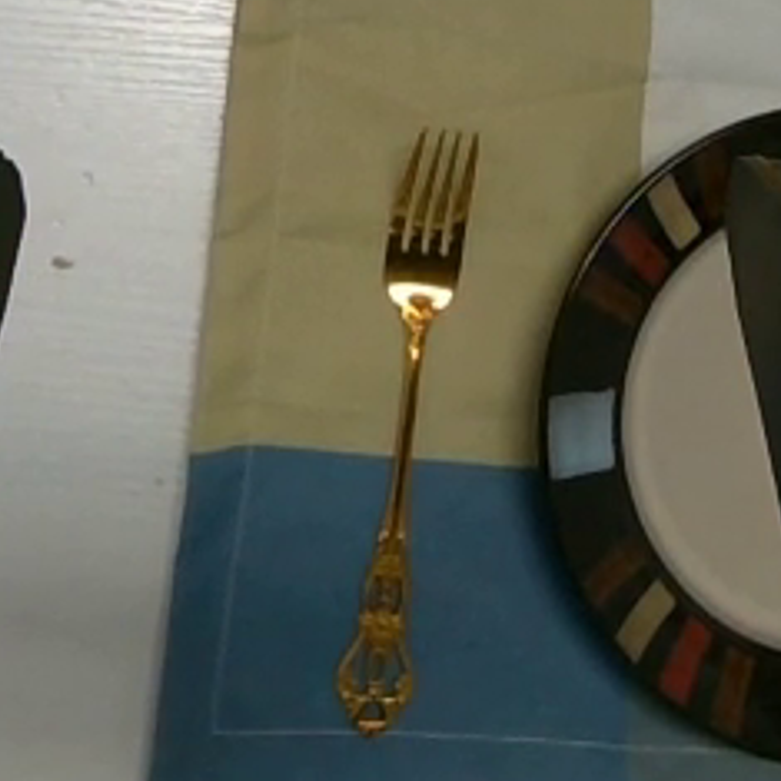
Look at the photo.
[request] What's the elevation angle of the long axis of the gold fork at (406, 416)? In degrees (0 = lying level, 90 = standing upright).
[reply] 2 degrees
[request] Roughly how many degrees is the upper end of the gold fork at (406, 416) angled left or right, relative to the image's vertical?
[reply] right by 6 degrees
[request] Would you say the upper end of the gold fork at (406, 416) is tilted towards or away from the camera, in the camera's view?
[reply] towards the camera
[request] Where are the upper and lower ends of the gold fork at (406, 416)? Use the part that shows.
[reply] (437, 130) and (371, 736)
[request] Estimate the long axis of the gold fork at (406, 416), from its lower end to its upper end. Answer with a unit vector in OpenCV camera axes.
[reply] [0.11, -0.99, -0.13]
